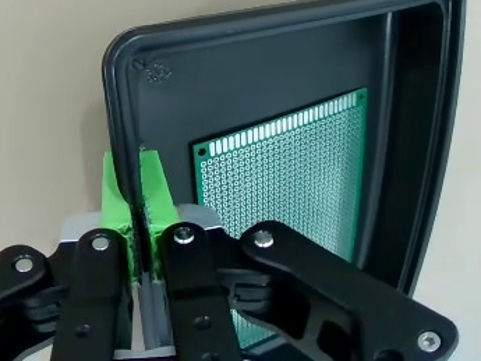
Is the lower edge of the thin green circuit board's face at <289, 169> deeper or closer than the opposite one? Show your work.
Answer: Normal (right, down, forward): (0.45, 0.47, -0.76)
Result: Deeper.
